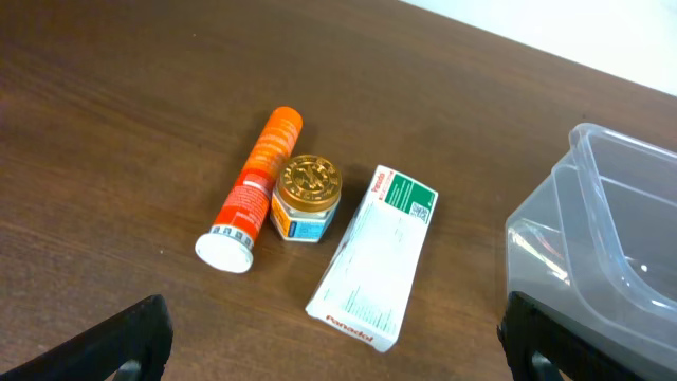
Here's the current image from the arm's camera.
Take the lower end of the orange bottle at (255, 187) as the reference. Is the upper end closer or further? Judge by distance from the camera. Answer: further
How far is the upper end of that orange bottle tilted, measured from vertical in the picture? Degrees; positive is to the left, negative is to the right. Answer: -25
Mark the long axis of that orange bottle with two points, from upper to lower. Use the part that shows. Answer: (291, 108) and (217, 268)
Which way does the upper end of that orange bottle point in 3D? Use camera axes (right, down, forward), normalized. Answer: x=0.17, y=-0.73, z=0.67
